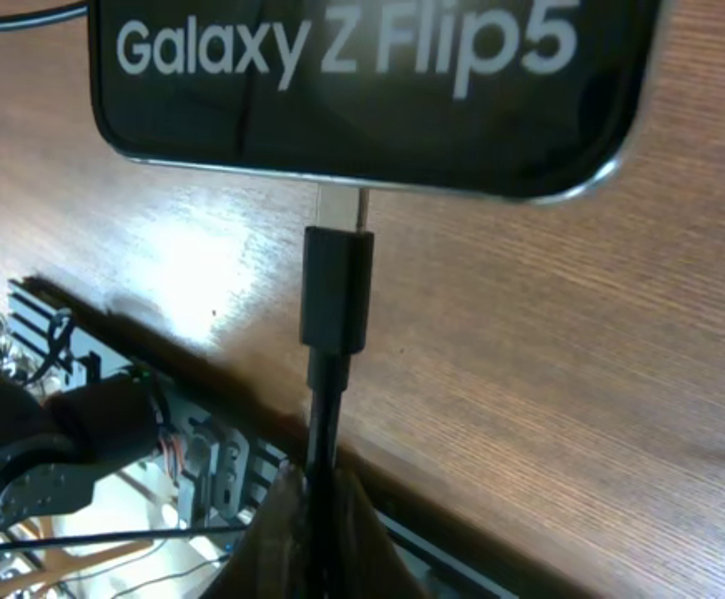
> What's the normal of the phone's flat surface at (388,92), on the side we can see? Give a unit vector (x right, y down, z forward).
x=-0.43, y=0.19, z=-0.88
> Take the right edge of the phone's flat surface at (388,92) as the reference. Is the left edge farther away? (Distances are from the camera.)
Yes
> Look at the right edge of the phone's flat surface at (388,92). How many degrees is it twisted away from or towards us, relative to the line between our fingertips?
29 degrees towards us
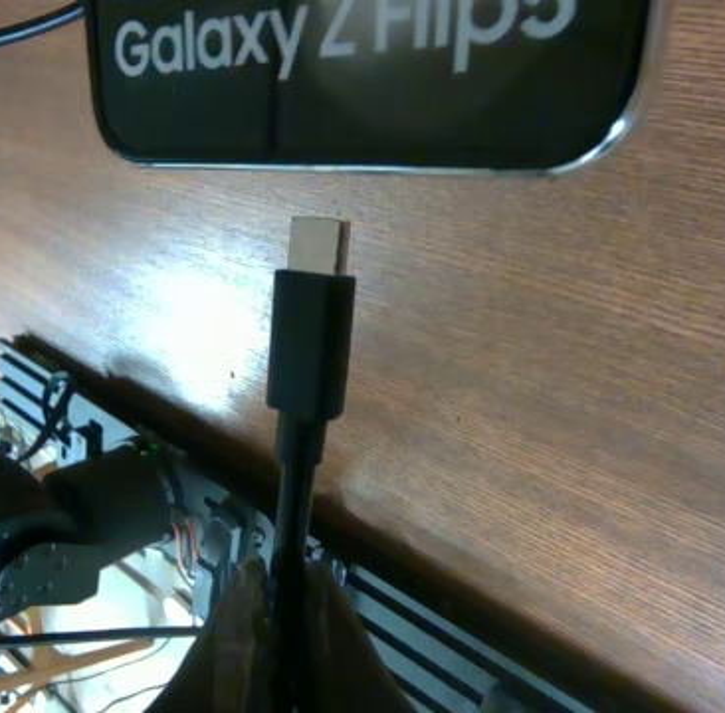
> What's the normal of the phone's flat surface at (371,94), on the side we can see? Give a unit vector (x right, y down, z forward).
x=-0.49, y=0.25, z=-0.84
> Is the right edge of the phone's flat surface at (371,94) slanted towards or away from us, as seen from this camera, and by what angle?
28 degrees towards us
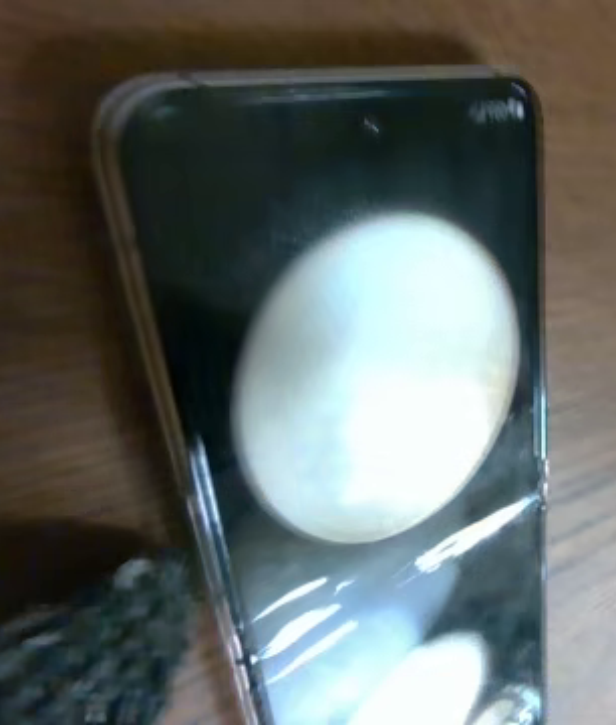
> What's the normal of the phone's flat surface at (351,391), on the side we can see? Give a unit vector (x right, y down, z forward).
x=0.47, y=0.27, z=-0.84
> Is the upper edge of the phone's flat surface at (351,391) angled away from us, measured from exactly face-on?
No
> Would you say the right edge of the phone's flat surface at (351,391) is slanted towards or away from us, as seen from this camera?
Away from us
